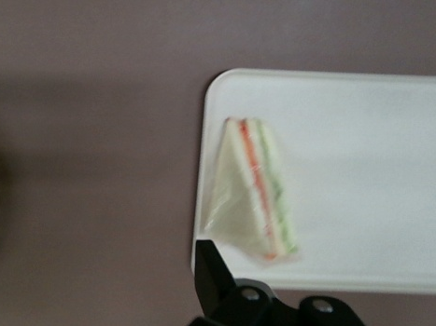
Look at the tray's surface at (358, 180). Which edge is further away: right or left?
the right edge
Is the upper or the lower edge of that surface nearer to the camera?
the upper edge
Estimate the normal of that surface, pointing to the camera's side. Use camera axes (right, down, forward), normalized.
(0.21, 0.30, -0.93)
